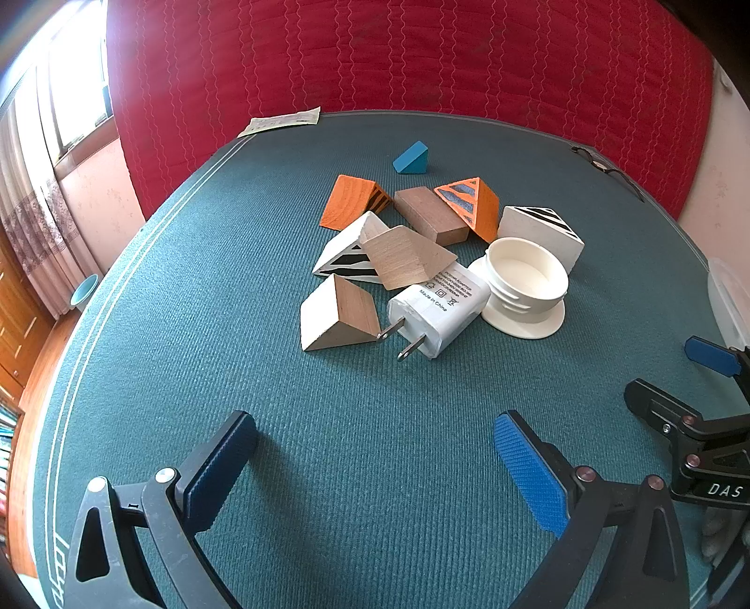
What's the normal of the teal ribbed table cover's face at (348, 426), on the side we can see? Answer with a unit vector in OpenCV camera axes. x=-0.01, y=-0.65, z=-0.76
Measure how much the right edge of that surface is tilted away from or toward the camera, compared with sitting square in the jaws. toward by 1°
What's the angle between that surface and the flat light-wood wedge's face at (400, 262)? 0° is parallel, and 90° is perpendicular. 70°
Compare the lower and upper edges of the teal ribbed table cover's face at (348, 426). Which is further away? upper
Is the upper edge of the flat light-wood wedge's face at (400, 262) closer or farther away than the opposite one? closer
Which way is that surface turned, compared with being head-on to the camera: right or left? left
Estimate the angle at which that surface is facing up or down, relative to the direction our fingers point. down by 16°
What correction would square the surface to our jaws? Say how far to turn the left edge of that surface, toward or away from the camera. turn it toward the camera by 35°
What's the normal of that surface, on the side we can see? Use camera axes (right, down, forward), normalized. x=-0.57, y=0.36, z=-0.74
